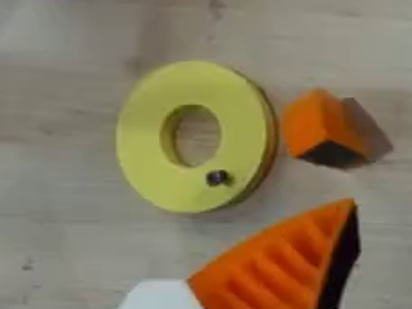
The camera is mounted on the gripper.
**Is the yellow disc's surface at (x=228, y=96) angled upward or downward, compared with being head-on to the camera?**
up

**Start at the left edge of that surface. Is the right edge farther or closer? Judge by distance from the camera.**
closer

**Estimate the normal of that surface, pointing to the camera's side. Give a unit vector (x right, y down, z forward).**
x=-0.43, y=-0.07, z=-0.90

